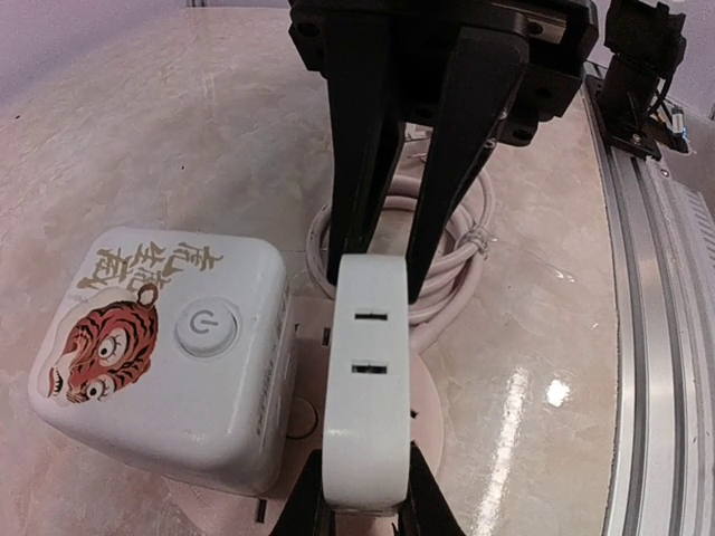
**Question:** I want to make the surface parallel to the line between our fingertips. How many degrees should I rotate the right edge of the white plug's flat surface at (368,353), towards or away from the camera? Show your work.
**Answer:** Normal (right, down, forward): (0.01, -0.64, -0.77)
Line between the fingertips: (1.00, -0.02, -0.01)
Result: Turn it 2 degrees towards the camera

